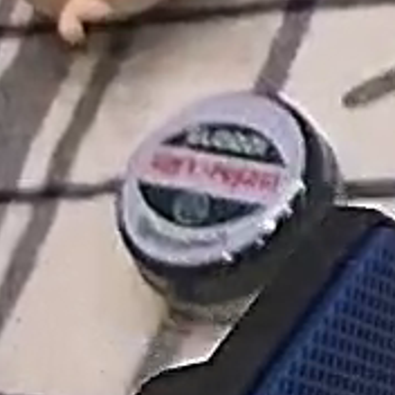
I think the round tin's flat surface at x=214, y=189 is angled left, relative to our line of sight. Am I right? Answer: Yes.
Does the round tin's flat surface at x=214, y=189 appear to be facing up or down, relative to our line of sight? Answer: Up.
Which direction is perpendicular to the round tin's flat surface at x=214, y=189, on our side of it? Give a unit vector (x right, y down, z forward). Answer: [-0.43, -0.58, -0.69]
